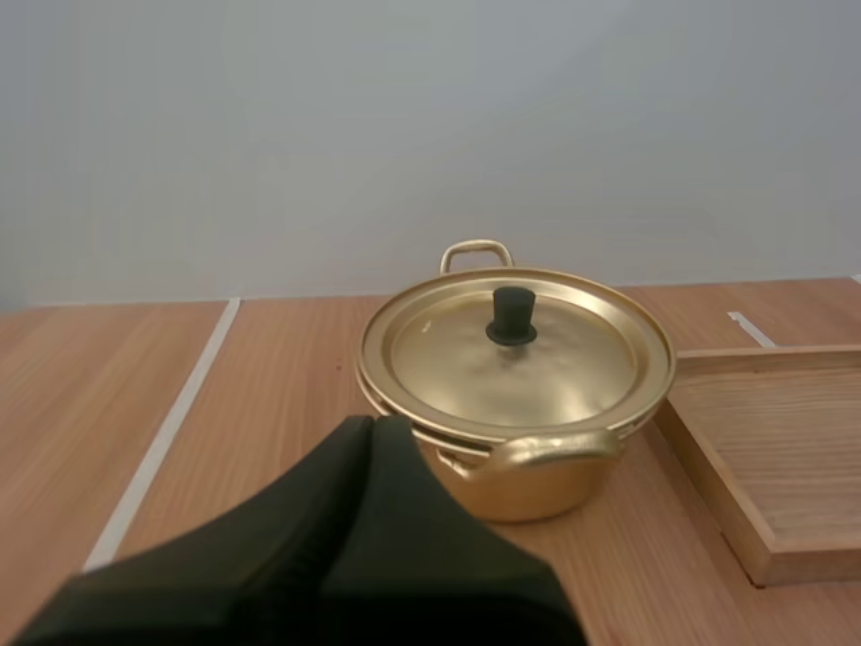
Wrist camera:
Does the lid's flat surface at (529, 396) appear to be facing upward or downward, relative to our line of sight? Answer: up
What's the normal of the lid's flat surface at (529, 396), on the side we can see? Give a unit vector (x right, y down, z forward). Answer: (-0.02, -0.86, -0.51)
